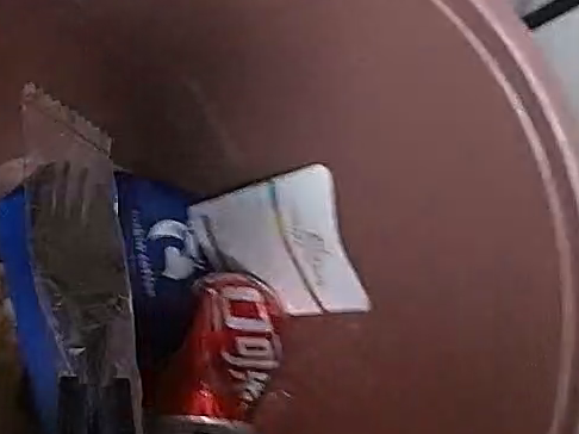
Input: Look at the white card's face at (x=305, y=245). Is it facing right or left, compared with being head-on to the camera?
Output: left
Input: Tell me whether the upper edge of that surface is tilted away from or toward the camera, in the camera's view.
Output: toward
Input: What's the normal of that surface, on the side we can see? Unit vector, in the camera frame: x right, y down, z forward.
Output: [-0.62, 0.31, -0.72]
